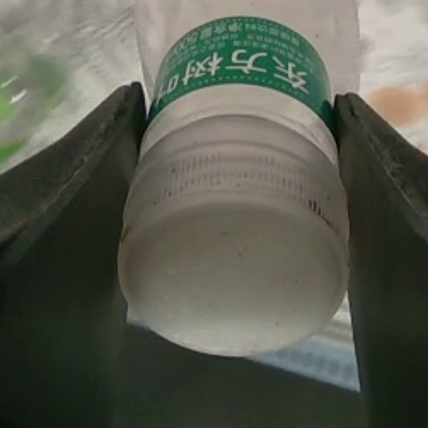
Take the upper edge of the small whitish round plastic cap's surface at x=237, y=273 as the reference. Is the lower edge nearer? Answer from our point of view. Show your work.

Normal (right, down, forward): x=-0.05, y=0.58, z=-0.81
Result: No.

